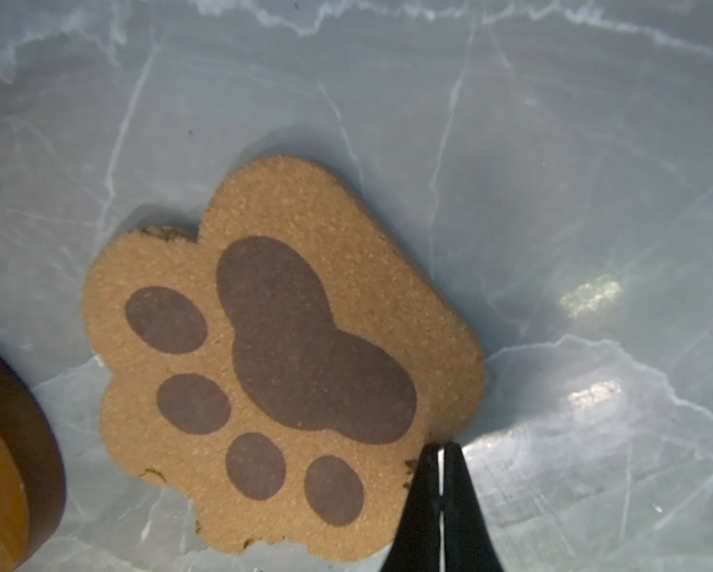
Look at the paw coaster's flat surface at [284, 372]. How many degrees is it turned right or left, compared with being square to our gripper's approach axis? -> Left by 6 deg.
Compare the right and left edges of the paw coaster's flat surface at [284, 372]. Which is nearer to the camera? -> Right.
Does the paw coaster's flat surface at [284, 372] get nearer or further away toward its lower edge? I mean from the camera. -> Further away.
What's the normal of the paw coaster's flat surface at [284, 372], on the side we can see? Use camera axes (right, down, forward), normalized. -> (-0.36, 0.26, -0.89)
